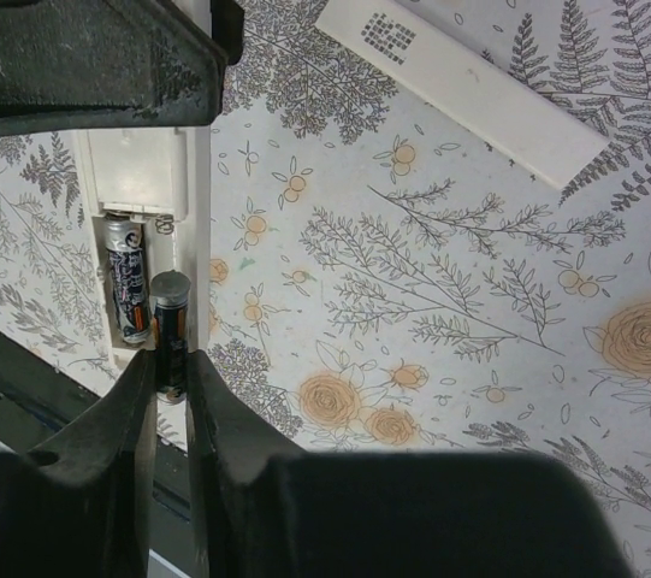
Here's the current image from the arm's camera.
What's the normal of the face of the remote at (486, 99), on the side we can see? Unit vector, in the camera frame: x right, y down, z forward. (-0.20, 0.34, -0.92)
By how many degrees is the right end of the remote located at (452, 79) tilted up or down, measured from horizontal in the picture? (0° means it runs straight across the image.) 32° down.
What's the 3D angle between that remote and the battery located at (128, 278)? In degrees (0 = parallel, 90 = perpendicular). 67°.
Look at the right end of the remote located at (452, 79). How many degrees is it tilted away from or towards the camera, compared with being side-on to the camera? 0°.
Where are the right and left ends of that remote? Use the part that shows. (588, 163) and (327, 3)
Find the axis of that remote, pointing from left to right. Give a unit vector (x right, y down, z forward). (0.80, 0.60, 0.05)
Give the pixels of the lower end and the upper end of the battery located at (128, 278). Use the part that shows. (134, 344) and (122, 212)
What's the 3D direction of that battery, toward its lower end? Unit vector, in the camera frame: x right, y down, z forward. (-0.14, 0.80, 0.58)
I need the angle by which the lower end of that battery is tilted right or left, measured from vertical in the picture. 5° right.
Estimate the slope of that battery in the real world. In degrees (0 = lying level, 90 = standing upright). 15°.
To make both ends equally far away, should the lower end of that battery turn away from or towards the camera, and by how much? Turn it 36° towards the camera.
